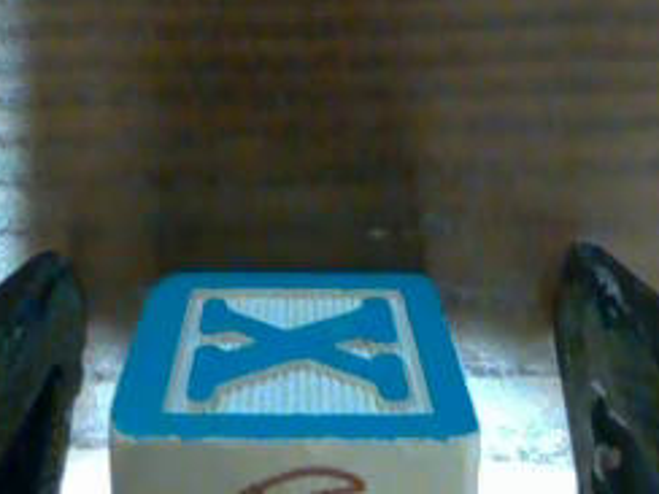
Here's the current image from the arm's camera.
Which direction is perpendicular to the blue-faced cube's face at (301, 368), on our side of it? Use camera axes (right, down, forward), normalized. x=0.02, y=-0.89, z=-0.45
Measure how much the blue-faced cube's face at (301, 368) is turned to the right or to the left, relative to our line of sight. 1 deg right
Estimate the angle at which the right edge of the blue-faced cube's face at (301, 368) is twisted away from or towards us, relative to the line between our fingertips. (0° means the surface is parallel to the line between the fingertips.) 0 deg
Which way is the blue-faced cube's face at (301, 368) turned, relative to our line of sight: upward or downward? up
